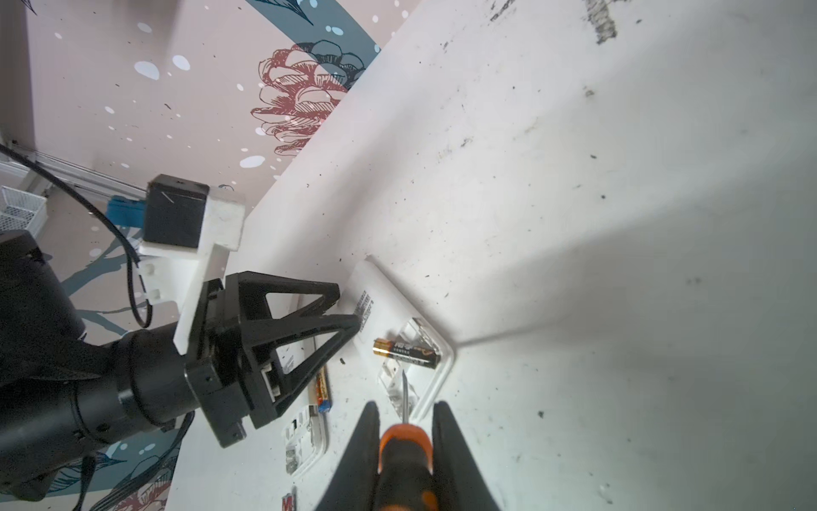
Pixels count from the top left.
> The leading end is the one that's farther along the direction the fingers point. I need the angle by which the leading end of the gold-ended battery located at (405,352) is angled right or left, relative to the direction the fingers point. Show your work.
Ends: left (373,345); right (438,360)
Axis, right to left (right, down, forward): x=-0.86, y=-0.03, z=0.51
Fingers: x=-0.01, y=-0.46, z=0.89
Result: 61 deg left
